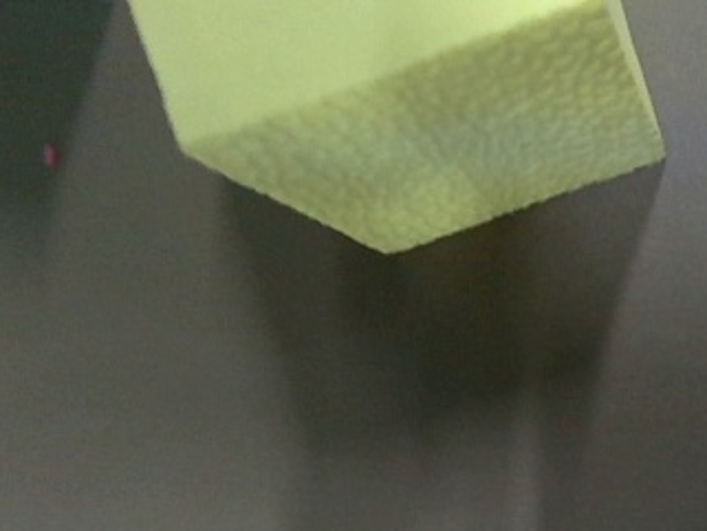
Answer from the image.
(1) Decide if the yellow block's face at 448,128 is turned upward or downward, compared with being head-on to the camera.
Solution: Down.
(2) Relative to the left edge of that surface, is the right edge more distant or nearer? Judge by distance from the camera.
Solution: More distant.
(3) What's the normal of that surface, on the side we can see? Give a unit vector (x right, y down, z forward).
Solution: x=0.23, y=0.91, z=-0.34
